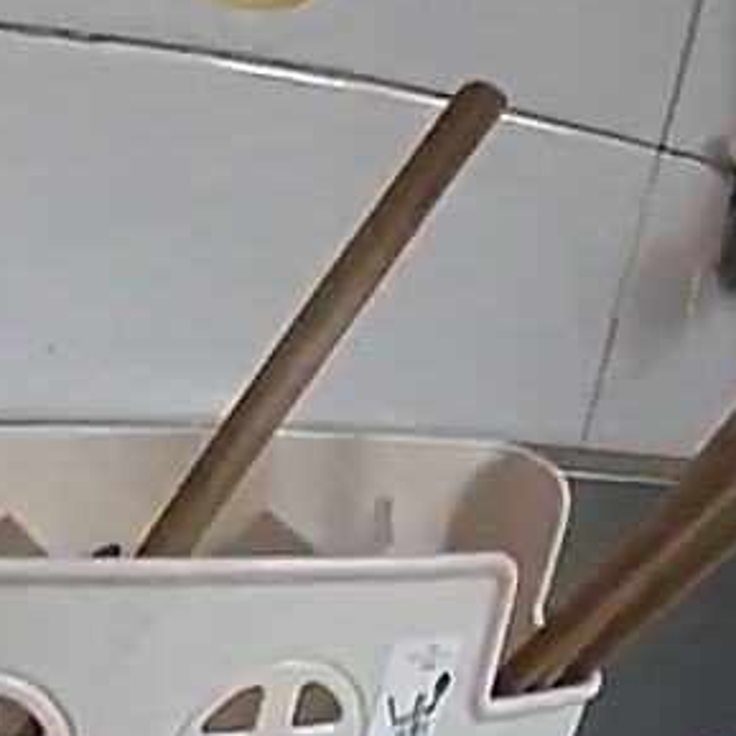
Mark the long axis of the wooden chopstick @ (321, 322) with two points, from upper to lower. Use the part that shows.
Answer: (492, 86) and (154, 565)
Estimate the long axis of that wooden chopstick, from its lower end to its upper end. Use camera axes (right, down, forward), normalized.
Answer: [0.57, -0.82, -0.05]
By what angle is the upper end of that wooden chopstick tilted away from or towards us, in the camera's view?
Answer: towards us by 3 deg
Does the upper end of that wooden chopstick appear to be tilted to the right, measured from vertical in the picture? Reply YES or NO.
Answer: YES
